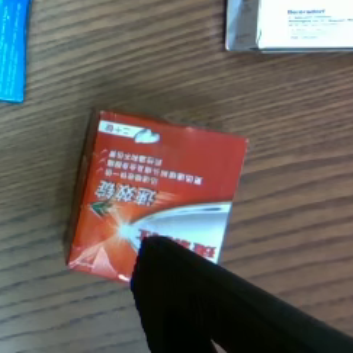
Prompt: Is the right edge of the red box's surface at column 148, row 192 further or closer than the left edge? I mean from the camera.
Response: Further

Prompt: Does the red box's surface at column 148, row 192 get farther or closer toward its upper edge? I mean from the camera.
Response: Closer

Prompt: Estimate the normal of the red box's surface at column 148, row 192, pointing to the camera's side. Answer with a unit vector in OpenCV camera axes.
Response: [0.29, 0.19, -0.94]

